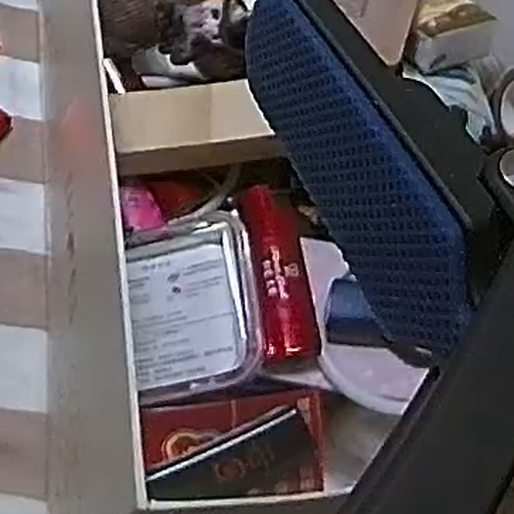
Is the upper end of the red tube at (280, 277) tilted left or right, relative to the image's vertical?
left

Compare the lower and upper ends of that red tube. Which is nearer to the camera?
lower

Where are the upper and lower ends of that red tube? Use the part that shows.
(261, 183) and (296, 370)

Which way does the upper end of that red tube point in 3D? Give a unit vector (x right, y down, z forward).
x=-0.19, y=-0.85, z=0.50

